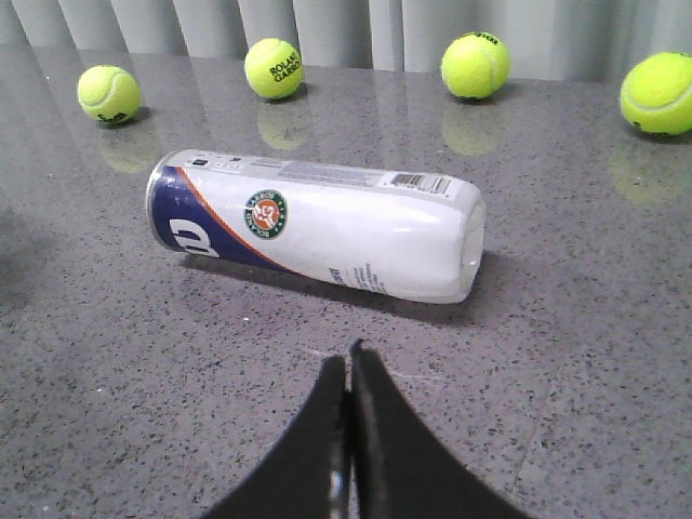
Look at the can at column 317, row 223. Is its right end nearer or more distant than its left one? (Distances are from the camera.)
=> Nearer.
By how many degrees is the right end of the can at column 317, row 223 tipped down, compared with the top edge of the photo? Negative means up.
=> 10
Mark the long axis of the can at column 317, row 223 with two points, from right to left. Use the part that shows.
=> column 482, row 251 and column 146, row 193
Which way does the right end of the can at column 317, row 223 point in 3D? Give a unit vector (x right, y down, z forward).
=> [0.92, 0.18, -0.36]
